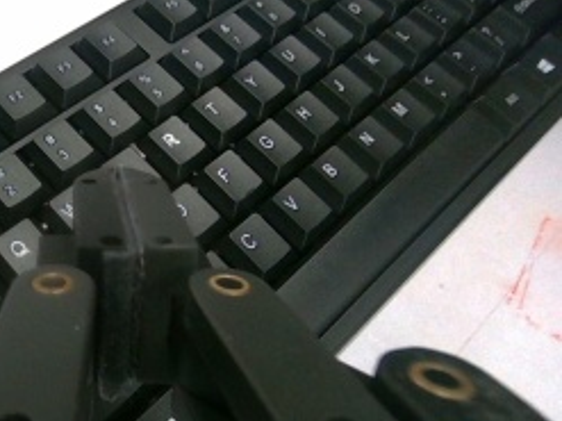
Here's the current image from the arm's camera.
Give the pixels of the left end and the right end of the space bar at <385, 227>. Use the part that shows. <296, 315> and <495, 119>
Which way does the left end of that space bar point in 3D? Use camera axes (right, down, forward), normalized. [-0.58, 0.53, -0.62]
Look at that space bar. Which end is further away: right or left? Right
